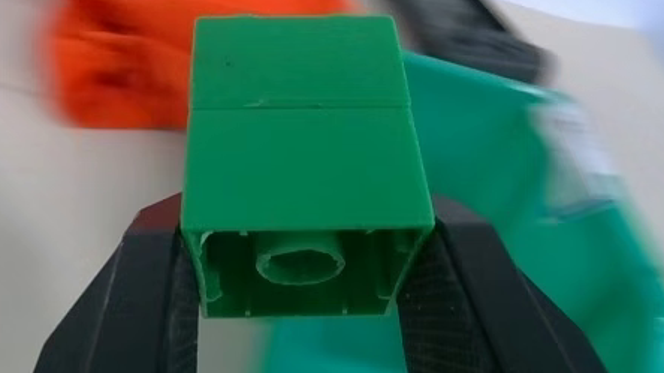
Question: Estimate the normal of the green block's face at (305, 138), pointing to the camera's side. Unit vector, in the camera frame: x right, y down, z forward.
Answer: (0.06, -0.55, -0.83)

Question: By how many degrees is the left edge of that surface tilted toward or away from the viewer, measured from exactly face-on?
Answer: 2 degrees toward

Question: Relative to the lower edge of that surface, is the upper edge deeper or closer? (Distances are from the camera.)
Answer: deeper

